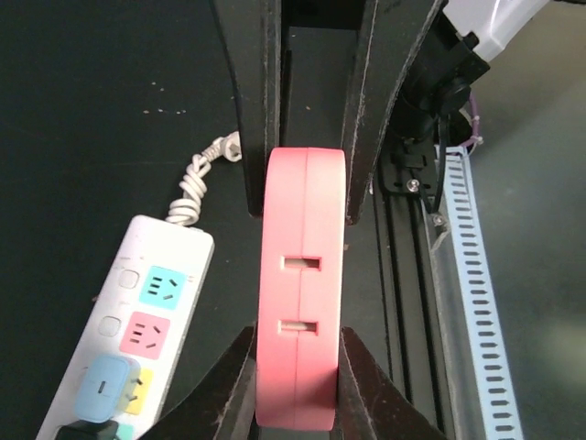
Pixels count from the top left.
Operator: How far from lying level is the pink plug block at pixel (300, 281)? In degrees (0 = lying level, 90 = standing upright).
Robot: 19 deg.
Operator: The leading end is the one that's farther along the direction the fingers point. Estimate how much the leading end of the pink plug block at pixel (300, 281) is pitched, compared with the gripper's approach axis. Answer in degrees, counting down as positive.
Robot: -62
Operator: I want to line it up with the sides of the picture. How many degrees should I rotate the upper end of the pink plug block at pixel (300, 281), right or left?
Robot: 0 deg.
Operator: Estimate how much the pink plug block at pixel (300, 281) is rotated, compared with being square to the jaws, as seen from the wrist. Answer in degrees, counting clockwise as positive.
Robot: 0
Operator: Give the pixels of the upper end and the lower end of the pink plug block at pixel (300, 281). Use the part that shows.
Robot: (300, 148) and (301, 429)
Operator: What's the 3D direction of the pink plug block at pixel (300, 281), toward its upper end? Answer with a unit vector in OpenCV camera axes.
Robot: (0.00, -1.00, 0.05)
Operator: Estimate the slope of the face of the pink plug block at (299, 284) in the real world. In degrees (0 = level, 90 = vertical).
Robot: 22 deg.
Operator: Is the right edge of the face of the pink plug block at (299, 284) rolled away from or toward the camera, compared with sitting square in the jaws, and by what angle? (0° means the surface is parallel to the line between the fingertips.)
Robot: 0 deg.
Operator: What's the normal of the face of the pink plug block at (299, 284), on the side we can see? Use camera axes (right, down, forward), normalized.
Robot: (-0.02, -0.05, -1.00)
